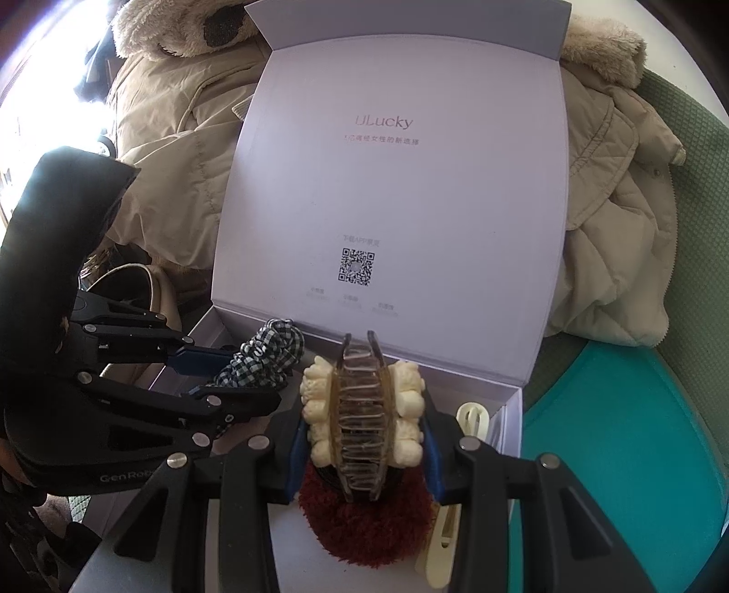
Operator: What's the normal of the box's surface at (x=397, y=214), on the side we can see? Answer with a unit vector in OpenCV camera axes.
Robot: (-0.28, 0.09, -0.96)
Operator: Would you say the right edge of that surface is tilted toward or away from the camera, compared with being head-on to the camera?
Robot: toward the camera
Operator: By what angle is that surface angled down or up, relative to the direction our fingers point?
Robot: up by 5 deg
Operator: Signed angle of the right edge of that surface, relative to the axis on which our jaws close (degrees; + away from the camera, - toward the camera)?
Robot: -17
